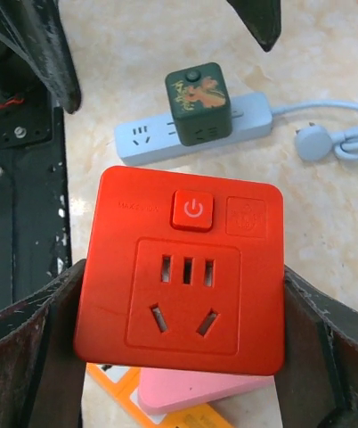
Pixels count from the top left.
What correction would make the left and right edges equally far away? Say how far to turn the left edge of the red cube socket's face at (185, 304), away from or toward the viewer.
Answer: Turn it away from the viewer by 5°.
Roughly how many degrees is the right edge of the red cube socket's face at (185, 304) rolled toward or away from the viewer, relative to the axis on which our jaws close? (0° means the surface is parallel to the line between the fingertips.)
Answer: Away by 5°.
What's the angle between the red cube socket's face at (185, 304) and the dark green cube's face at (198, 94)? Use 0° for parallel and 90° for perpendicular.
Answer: 14°.
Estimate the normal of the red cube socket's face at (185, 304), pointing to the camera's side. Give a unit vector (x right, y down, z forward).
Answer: x=0.07, y=-0.36, z=-0.93
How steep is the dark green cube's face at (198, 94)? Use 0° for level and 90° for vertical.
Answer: 1°.
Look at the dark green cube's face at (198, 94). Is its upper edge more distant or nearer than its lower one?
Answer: More distant.
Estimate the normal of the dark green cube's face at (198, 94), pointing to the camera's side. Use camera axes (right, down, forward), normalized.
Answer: x=-0.17, y=-0.31, z=-0.93
